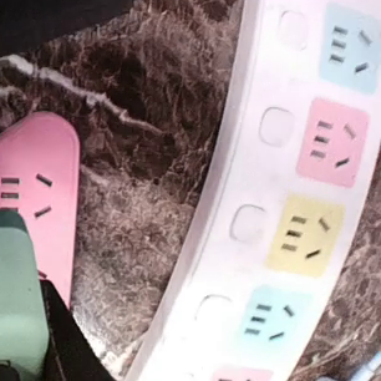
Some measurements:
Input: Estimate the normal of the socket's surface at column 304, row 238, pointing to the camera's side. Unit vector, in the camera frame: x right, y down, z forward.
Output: [0.20, 0.20, -0.96]
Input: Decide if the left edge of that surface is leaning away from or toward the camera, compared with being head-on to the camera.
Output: Toward
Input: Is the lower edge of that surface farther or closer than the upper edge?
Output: Farther
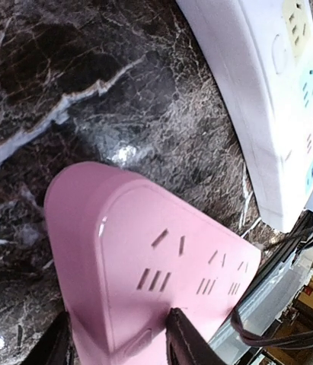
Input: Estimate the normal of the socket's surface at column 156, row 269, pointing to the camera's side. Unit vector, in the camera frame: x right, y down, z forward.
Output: [0.73, 0.20, -0.66]
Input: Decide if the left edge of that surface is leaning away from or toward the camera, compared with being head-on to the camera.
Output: Toward
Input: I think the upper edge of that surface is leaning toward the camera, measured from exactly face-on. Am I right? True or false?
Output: True
